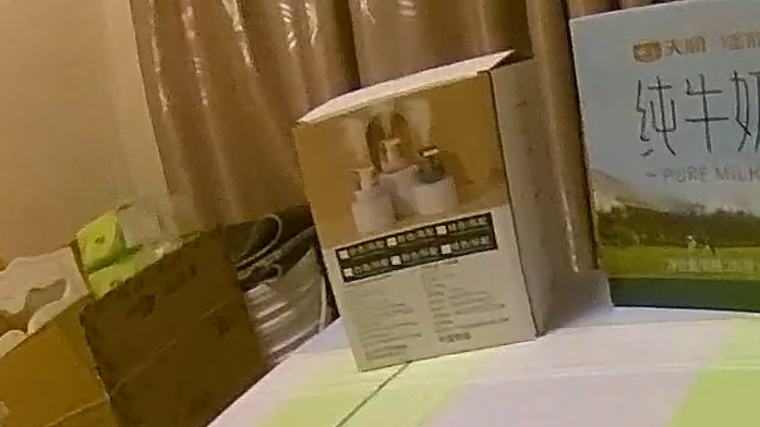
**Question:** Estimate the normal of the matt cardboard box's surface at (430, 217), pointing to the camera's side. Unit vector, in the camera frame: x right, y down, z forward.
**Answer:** x=-0.37, y=0.24, z=-0.90

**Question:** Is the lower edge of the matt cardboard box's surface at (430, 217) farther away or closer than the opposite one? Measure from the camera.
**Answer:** farther away

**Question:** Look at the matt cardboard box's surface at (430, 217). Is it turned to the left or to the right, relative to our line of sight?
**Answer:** left

